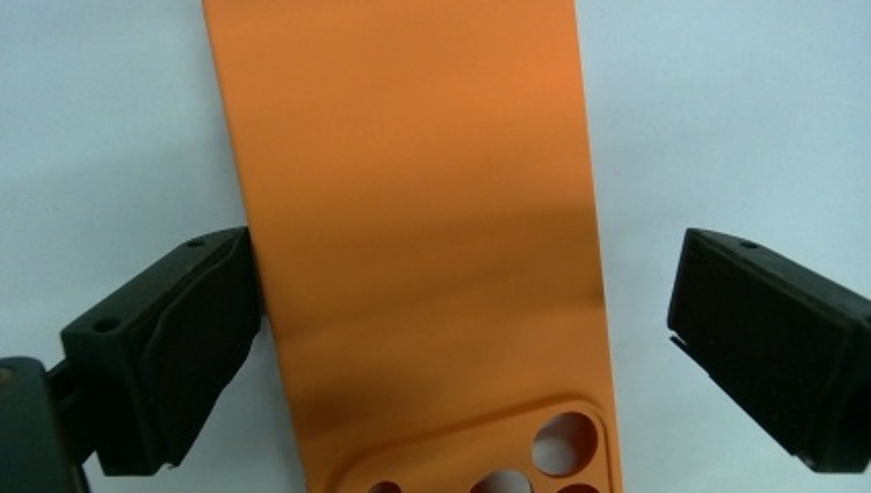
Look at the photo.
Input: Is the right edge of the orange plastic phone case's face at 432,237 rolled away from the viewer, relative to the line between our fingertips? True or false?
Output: true
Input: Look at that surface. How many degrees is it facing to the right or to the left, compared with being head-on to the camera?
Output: right by 12 degrees
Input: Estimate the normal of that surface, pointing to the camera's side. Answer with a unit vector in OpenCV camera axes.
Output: [0.22, 0.11, -0.97]
